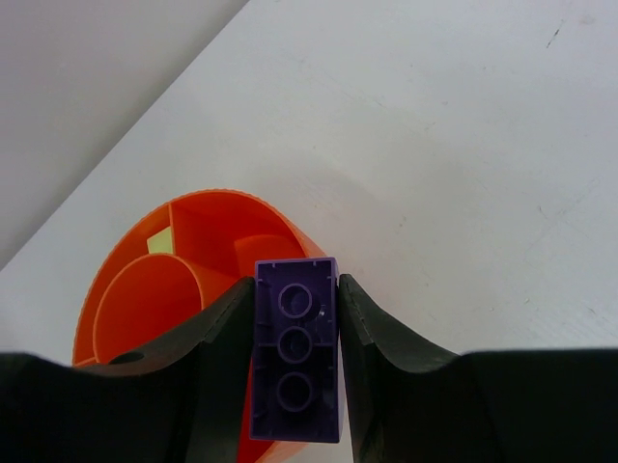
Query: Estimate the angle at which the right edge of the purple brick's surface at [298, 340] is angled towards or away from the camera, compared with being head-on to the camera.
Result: Towards the camera by 11 degrees
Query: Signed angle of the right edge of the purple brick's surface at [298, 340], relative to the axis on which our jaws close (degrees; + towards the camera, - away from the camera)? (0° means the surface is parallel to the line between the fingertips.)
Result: 8
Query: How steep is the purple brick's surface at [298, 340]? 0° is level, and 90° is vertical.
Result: 14 degrees
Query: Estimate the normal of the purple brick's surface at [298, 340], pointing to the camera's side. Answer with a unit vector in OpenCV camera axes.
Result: x=-0.16, y=-0.28, z=-0.95
